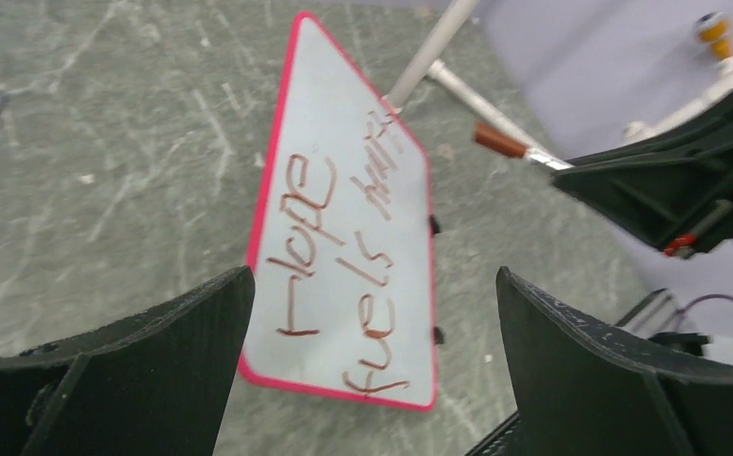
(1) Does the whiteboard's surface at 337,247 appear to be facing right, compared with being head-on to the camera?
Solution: Yes
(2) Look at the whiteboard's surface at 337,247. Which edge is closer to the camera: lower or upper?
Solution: Lower
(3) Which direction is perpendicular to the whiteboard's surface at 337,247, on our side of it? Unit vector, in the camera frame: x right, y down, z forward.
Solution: (0.83, -0.23, -0.51)
